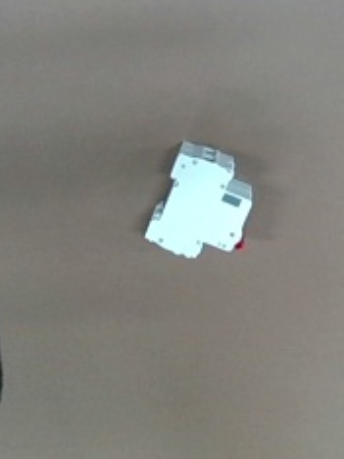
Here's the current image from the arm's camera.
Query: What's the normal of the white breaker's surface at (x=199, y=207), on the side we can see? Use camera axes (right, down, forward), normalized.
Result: [-0.10, 0.37, -0.92]
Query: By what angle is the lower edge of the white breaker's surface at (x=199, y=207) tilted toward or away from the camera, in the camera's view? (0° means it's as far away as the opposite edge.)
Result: 20 degrees away from the camera
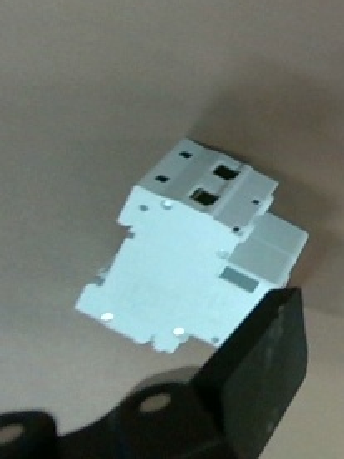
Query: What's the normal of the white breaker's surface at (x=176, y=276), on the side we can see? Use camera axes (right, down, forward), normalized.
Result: [-0.45, 0.57, -0.69]
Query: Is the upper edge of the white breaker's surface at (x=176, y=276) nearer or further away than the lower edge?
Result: nearer
